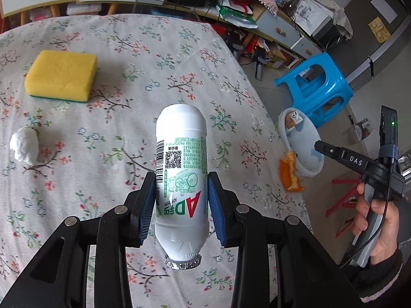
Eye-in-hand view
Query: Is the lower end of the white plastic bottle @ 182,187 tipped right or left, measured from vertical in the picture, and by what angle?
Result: 0 degrees
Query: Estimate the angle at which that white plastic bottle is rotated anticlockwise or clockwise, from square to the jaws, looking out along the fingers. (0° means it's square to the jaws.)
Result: anticlockwise by 1 degree
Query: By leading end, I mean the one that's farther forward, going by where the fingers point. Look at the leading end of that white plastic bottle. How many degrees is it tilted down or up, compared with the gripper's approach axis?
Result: up by 53 degrees
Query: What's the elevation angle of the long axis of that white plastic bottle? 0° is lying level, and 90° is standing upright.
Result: 4 degrees
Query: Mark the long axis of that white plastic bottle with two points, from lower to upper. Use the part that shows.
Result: 182,269 and 181,103
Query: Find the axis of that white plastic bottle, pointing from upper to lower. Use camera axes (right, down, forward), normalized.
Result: x=0.05, y=0.97, z=-0.24
